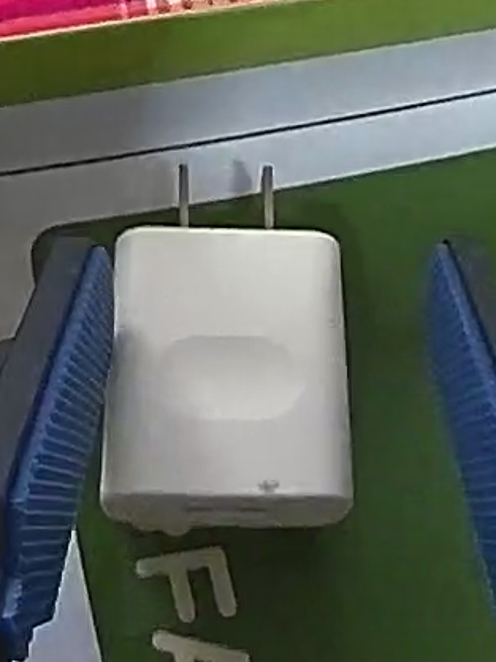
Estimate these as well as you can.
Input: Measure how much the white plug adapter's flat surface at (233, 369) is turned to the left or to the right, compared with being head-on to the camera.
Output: 3° to the right
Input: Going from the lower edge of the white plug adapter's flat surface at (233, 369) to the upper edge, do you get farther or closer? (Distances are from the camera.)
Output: farther
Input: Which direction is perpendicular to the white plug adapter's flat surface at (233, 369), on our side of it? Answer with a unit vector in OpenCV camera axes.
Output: [0.07, -0.35, -0.93]
